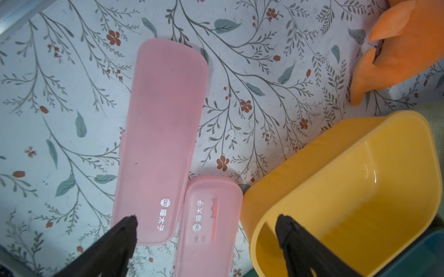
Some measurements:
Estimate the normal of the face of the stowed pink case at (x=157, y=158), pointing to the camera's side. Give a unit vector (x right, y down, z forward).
[0.23, 0.14, -0.96]

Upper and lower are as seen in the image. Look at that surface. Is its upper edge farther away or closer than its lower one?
closer

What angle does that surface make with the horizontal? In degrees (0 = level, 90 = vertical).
0°

